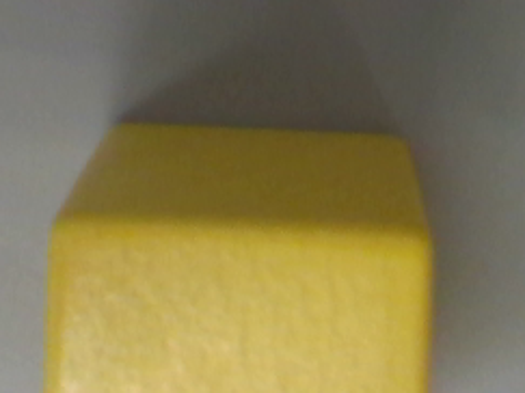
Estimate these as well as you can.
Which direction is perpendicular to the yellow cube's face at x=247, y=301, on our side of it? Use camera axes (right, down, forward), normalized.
x=-0.02, y=0.27, z=-0.96

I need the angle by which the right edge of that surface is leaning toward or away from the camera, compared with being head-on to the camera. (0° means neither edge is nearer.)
Toward by 2°

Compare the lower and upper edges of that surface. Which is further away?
Lower

